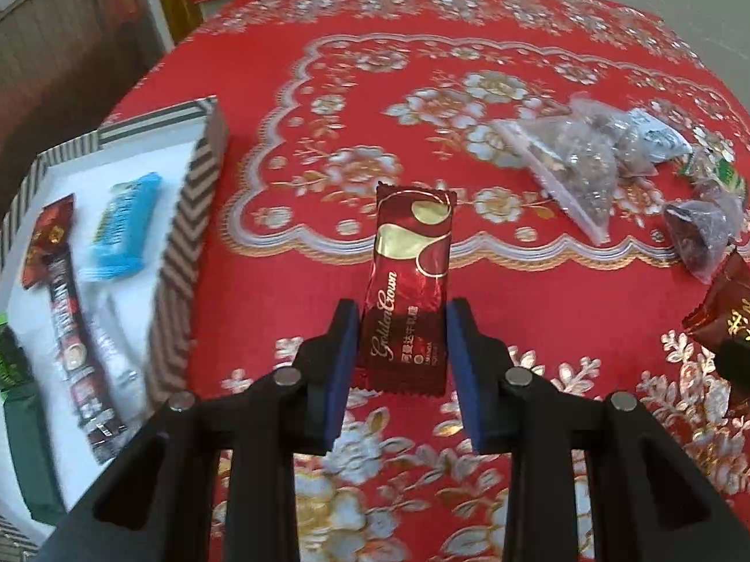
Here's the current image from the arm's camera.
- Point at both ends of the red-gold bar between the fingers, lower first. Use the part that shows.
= (394, 392) and (415, 186)
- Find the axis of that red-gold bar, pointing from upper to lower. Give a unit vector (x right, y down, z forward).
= (-0.13, 0.94, -0.32)
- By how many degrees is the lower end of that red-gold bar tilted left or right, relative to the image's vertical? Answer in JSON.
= {"direction": "left", "degrees": 6}
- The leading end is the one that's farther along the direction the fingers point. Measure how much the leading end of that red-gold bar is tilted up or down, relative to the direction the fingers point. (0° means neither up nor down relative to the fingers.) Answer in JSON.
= {"direction": "up", "degrees": 45}
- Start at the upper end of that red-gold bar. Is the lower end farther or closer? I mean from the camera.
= closer
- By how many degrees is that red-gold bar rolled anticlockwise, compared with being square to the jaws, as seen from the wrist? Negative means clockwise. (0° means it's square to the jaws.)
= -8
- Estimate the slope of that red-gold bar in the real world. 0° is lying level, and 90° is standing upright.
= 7°
